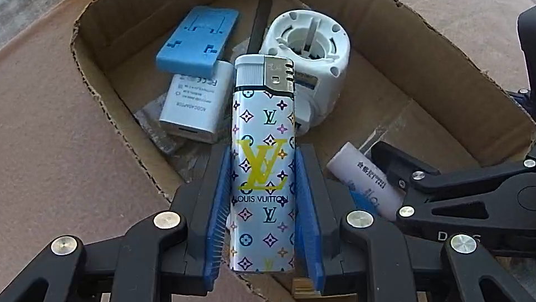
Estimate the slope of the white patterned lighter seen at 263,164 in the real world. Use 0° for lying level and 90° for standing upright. 9°
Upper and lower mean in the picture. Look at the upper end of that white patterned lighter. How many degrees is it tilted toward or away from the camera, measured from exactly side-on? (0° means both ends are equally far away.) away by 7°
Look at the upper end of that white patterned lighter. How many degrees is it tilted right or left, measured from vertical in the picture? right by 1°
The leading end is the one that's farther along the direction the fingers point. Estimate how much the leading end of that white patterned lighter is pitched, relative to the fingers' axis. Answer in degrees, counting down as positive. -52
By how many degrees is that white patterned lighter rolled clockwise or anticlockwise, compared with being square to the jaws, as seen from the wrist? clockwise by 1°
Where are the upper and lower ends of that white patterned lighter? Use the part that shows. 264,55 and 261,273
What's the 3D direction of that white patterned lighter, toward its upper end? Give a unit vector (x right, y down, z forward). (0.01, -0.99, 0.15)
